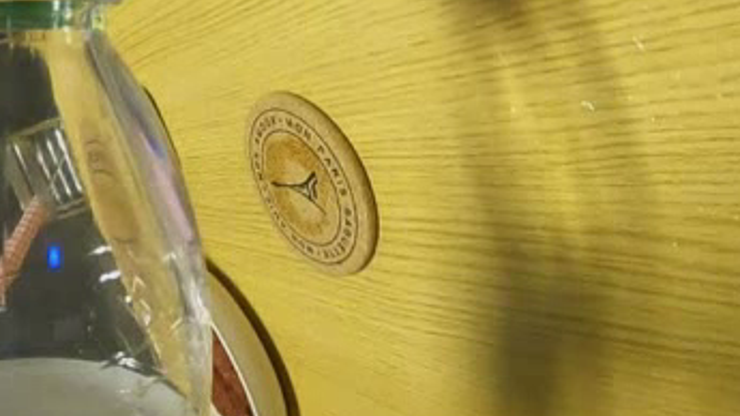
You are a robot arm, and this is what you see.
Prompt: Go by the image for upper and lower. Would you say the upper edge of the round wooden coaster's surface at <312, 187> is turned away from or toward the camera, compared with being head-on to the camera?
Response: toward

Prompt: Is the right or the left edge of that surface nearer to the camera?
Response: the right edge

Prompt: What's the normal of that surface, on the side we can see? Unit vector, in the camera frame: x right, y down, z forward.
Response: [-0.77, 0.36, -0.53]

